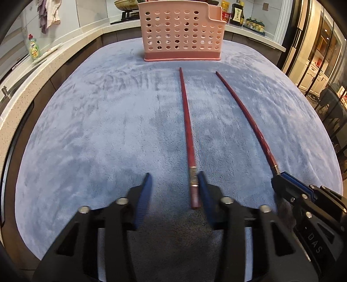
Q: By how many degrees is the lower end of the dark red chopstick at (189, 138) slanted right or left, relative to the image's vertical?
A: Right by 6 deg.
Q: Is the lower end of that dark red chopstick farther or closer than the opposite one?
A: Closer.
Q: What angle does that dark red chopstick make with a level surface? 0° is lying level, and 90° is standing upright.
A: 0 deg.
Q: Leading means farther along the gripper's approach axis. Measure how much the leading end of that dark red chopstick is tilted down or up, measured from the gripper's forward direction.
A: Up by 42 deg.
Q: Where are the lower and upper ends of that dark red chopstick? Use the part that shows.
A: (195, 209) and (180, 67)
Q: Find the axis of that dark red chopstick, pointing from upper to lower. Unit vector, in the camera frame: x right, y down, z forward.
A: x=0.02, y=0.84, z=-0.54
